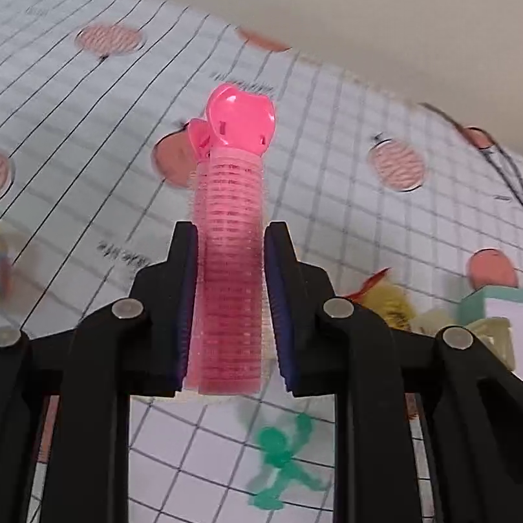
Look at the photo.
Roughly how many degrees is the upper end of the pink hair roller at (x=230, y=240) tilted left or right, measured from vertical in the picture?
1 degree right
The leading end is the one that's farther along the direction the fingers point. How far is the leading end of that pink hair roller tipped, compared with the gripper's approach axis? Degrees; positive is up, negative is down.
45
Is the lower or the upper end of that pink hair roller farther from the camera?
The upper end
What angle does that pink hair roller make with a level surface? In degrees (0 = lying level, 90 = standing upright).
15 degrees
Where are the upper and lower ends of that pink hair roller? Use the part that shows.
(x=233, y=83) and (x=226, y=395)
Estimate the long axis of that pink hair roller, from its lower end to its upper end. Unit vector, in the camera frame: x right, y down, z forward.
x=-0.01, y=-0.98, z=0.19
